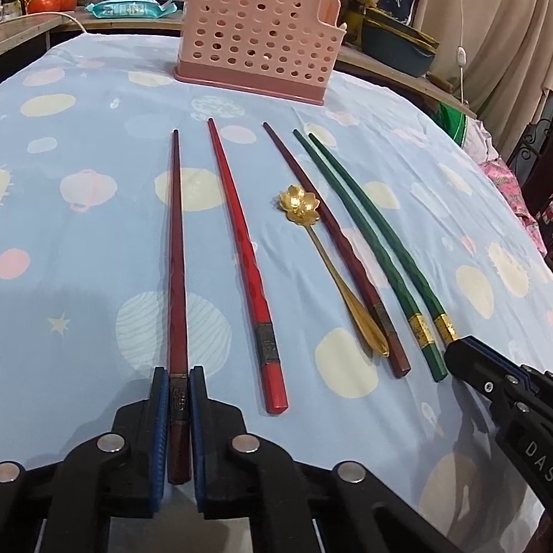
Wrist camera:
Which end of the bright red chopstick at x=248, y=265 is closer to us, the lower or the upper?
The lower end.

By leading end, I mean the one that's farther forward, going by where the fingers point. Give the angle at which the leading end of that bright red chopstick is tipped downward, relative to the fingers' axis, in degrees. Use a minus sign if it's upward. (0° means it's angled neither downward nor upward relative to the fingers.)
-37

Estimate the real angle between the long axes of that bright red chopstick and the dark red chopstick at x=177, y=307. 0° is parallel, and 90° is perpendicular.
3°.

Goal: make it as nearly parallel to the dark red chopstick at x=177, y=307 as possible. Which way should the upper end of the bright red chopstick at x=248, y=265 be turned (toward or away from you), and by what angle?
Turn it away from me by 3°.

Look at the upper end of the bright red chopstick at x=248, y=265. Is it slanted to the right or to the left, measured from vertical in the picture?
To the left.

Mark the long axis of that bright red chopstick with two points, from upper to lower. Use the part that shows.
x=209, y=118 and x=278, y=413

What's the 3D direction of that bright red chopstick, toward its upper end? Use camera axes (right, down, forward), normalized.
(-0.22, -0.78, 0.59)

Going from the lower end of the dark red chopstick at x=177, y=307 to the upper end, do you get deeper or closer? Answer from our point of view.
Deeper.

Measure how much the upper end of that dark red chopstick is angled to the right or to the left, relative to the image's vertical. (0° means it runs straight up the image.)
To the left by 1°.

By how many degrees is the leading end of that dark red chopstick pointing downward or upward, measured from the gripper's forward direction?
Upward by 35°.

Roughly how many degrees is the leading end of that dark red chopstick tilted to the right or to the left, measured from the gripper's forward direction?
To the left by 1°.

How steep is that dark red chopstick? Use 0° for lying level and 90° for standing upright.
3°.

